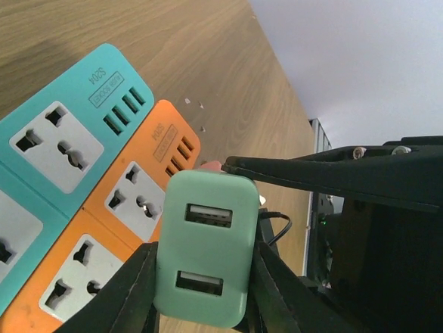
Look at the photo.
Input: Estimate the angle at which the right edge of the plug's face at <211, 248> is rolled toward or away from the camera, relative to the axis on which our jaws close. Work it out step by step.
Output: Normal (right, down, forward): (-0.02, -0.07, -1.00)
Line between the fingertips: (1.00, -0.02, 0.06)
Result: 5 degrees toward.
